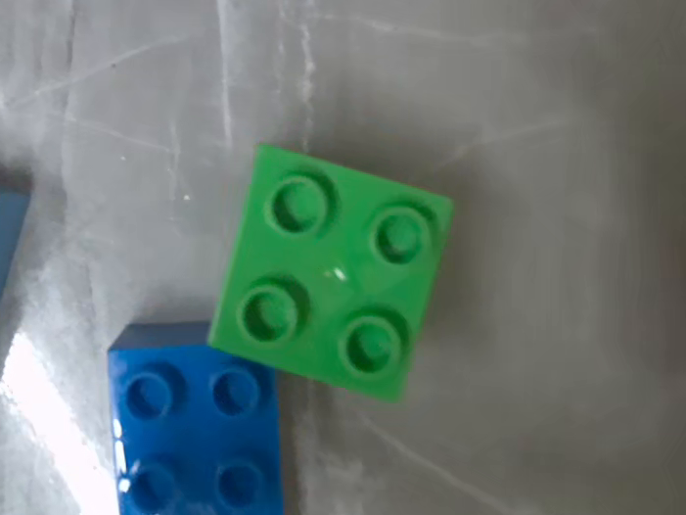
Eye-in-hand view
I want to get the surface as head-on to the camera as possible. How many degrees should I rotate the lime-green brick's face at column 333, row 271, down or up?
turn it 8 degrees up

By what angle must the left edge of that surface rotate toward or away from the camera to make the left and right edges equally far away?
turn it 8 degrees away from the camera

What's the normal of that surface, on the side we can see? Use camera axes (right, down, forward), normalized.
x=0.15, y=0.12, z=-0.98

